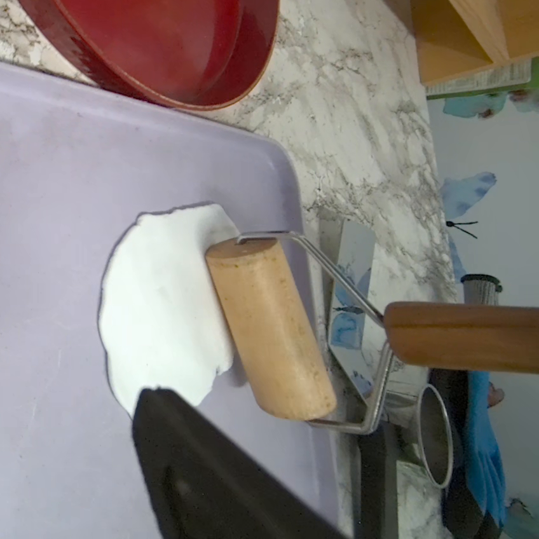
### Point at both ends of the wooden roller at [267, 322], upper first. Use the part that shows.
[236, 238] and [303, 419]

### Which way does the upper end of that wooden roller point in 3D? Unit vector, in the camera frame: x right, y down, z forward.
[-0.26, -0.93, -0.24]

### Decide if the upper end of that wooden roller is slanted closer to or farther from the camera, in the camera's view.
Closer to the camera

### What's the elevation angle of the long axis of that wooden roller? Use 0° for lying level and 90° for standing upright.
6°

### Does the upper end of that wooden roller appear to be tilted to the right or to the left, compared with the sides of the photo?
To the left

